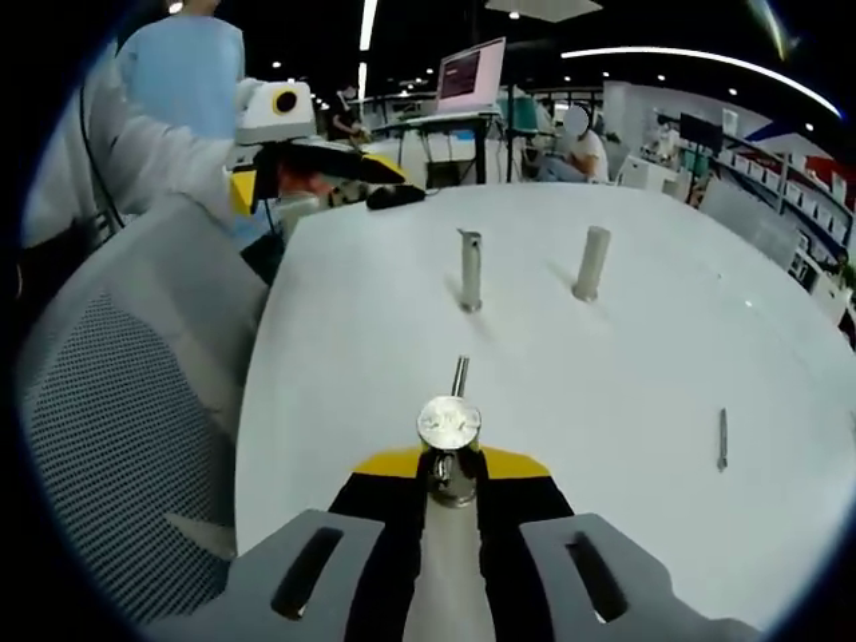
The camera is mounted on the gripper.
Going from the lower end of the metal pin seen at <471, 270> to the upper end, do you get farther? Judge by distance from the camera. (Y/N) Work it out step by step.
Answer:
Ends: upper <472, 229>; lower <469, 312>
Axis, lower to upper (right, down, forward): [-0.07, -0.75, -0.65]
Result: N
